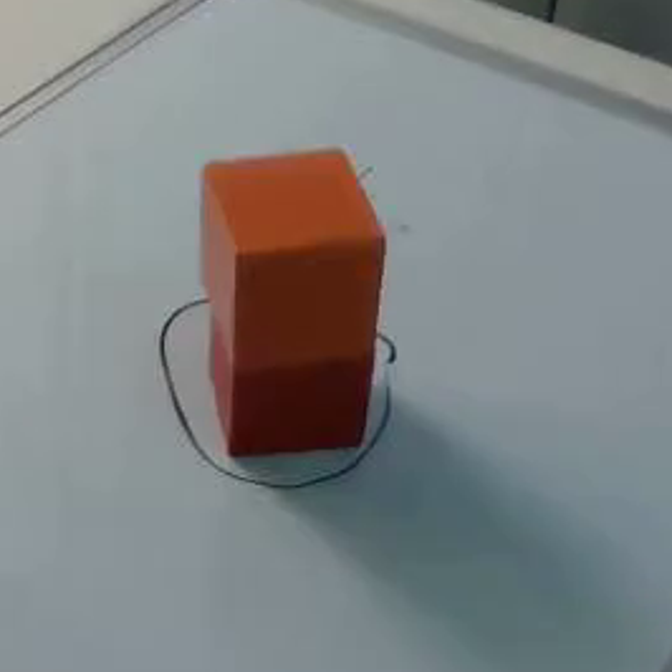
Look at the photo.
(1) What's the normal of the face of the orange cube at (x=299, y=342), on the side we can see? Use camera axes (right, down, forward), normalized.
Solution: [0.23, 0.69, -0.69]
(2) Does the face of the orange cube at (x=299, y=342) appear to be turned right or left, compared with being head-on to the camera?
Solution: Right
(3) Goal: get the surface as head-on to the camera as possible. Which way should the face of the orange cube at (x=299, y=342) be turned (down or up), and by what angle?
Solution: Turn it up by 45°
